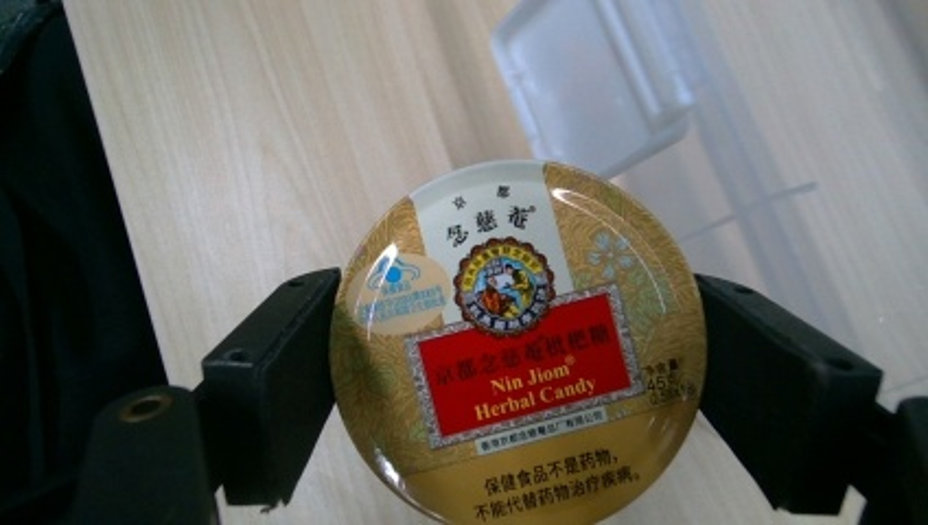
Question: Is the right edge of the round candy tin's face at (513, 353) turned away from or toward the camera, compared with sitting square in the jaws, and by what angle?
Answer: 0 degrees

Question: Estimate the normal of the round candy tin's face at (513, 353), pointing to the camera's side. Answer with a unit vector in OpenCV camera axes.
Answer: [0.01, -0.03, -1.00]

